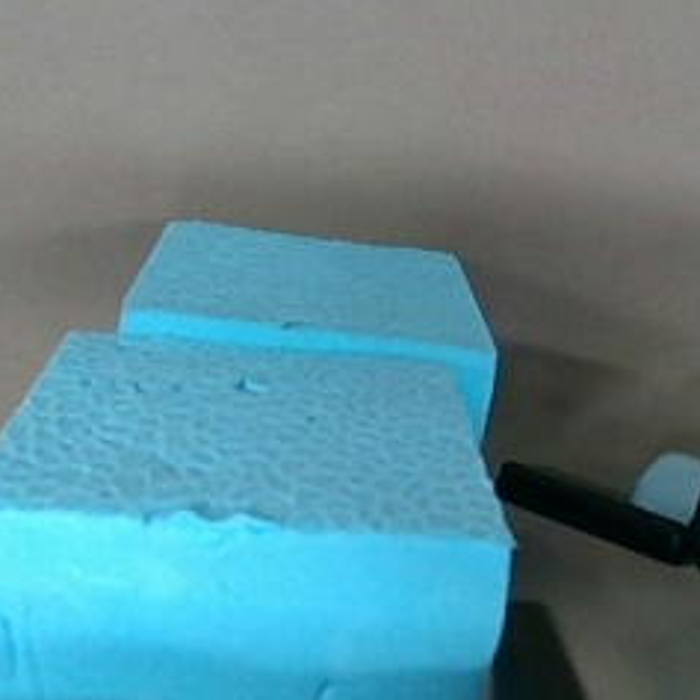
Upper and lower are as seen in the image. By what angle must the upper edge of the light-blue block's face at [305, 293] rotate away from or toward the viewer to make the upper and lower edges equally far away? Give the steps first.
Normal (right, down, forward): (0.11, -0.93, -0.36)
Result: Turn it 71° toward the viewer
